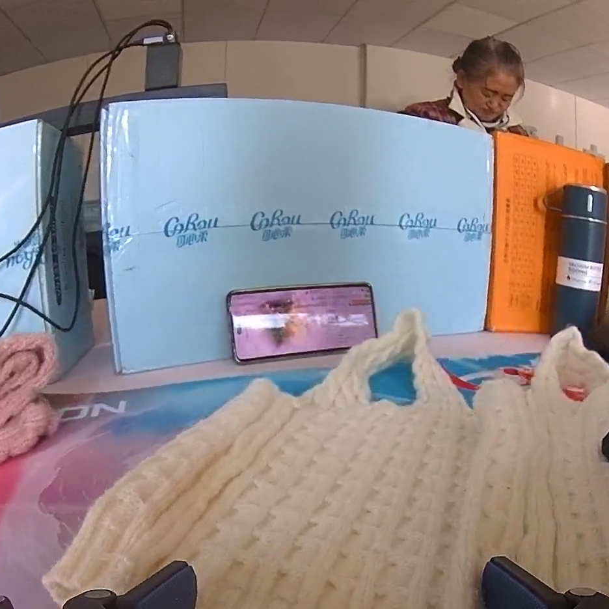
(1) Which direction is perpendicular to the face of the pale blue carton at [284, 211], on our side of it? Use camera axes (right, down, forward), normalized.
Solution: [0.38, 0.12, -0.92]
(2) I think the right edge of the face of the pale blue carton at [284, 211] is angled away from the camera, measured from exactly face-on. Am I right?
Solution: yes
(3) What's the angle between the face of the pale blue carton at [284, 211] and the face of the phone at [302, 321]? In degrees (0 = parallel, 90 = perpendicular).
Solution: 17°
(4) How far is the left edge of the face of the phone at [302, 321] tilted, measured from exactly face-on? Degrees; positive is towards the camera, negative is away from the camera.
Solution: 19
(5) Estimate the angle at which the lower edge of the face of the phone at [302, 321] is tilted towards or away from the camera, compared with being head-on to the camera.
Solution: towards the camera by 9°
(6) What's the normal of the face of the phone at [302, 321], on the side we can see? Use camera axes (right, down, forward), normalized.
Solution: [0.33, -0.18, -0.93]
